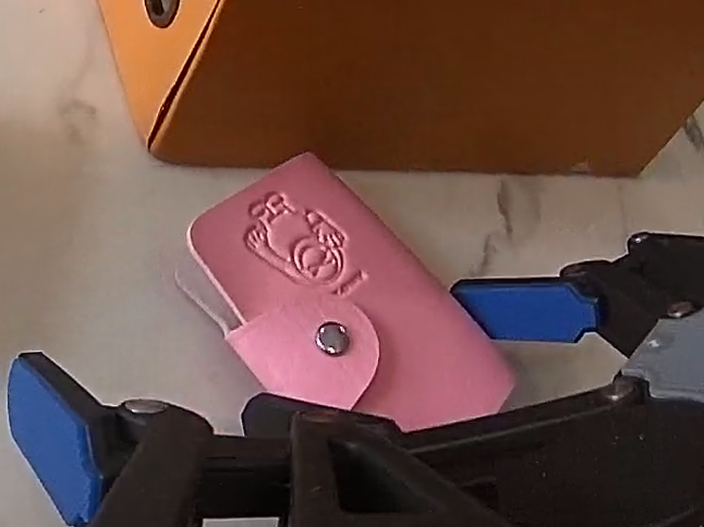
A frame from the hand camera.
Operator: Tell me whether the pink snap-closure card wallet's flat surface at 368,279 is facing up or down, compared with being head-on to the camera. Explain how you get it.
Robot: Normal (right, down, forward): (0.43, -0.58, -0.70)
Result: up
